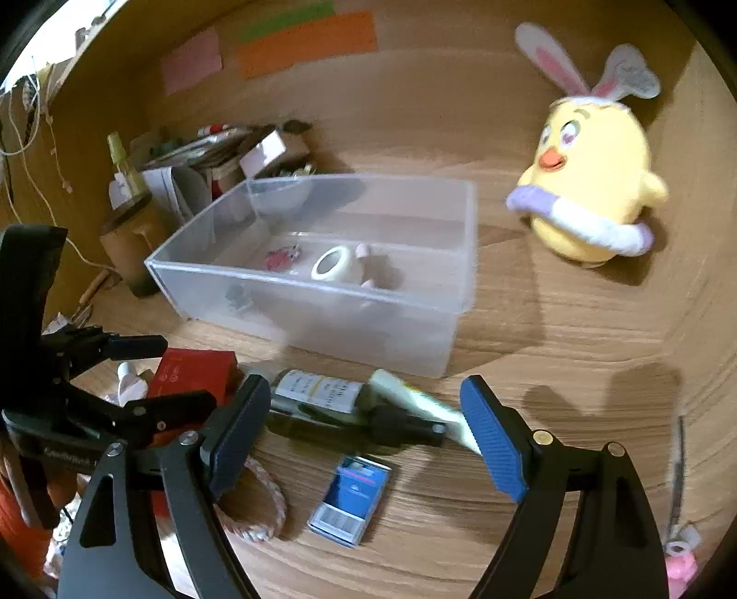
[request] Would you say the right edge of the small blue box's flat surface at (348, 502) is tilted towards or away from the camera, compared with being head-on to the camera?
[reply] Towards.
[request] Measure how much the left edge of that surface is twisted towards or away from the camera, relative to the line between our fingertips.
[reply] Away by 6°.
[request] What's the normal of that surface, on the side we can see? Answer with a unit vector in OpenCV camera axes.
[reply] x=-0.10, y=-0.73, z=-0.68
